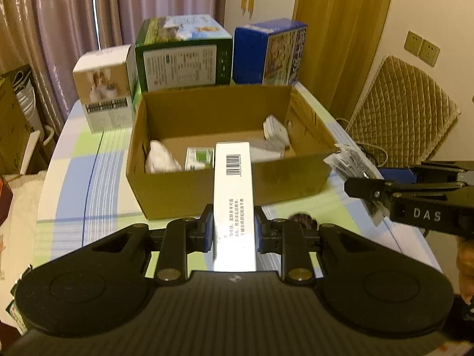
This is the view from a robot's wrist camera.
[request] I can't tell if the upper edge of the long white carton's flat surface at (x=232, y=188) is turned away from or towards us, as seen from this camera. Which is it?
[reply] away
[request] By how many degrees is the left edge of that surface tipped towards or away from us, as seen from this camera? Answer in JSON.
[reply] {"direction": "away", "degrees": 4}
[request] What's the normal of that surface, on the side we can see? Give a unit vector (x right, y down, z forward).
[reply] (-0.04, -0.49, -0.87)
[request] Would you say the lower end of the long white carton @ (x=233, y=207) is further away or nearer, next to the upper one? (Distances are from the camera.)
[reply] nearer
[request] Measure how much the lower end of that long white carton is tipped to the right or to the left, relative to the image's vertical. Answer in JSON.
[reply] {"direction": "none", "degrees": 0}
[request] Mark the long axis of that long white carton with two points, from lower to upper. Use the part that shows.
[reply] (x=234, y=272) and (x=233, y=142)
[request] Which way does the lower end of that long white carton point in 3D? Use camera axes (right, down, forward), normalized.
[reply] (0.01, 0.89, -0.46)
